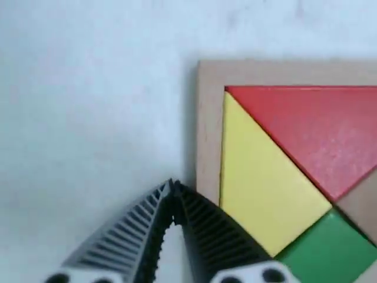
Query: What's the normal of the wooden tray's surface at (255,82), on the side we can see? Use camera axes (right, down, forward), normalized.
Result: [0.06, 0.30, -0.95]
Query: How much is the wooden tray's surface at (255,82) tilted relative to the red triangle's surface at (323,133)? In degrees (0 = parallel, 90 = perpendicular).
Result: 0 deg
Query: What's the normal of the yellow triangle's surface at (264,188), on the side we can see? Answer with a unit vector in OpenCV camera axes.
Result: [0.12, 0.27, -0.96]
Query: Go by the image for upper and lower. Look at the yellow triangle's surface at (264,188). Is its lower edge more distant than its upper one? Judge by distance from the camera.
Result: Yes
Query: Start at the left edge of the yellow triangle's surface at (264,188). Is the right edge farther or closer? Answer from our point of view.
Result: Farther
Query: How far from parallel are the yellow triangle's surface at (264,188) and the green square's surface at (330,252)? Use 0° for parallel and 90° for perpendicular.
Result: 8 deg
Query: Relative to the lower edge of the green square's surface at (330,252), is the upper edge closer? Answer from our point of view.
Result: Yes
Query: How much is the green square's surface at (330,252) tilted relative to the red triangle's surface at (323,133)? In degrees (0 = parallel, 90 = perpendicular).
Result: 9 deg
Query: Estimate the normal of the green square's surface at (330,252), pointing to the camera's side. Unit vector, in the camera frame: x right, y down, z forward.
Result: [0.05, 0.15, -0.99]
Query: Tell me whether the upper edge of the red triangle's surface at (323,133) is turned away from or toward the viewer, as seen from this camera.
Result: Toward the viewer
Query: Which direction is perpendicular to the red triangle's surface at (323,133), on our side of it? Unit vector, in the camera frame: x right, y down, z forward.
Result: [0.06, 0.30, -0.95]
